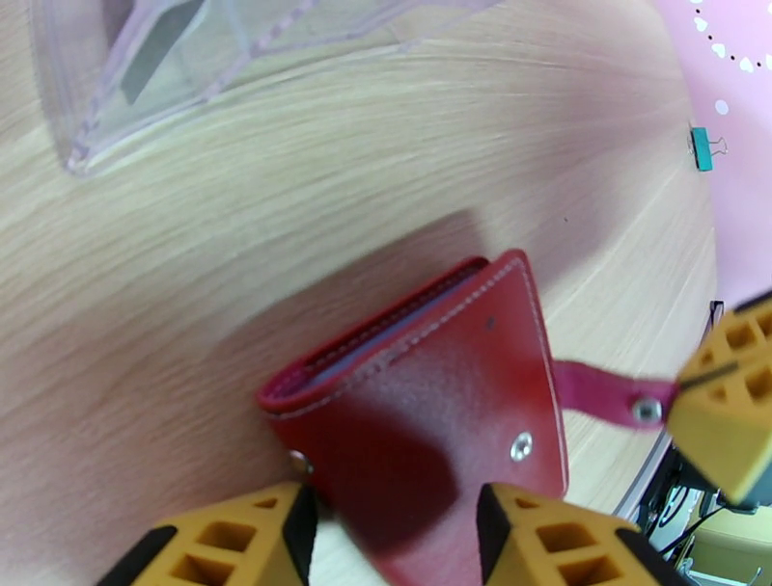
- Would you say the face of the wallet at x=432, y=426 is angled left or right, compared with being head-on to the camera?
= Right.
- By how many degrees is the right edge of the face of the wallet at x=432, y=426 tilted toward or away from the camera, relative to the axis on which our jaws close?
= Away by 30 degrees.
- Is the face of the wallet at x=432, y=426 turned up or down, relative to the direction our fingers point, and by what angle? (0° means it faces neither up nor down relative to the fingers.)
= Up by 22 degrees.
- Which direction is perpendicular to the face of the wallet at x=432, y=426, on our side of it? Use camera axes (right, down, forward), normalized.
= x=0.50, y=0.06, z=-0.86
